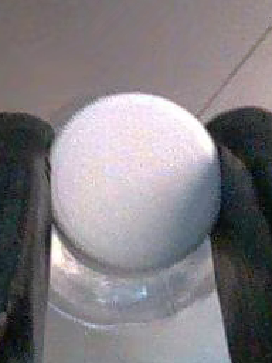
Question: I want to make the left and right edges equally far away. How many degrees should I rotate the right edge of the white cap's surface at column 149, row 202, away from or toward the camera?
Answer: turn it toward the camera by 16°

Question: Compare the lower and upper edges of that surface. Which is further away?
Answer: the lower edge

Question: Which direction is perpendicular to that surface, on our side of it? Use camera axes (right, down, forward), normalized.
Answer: [0.25, 0.31, -0.92]

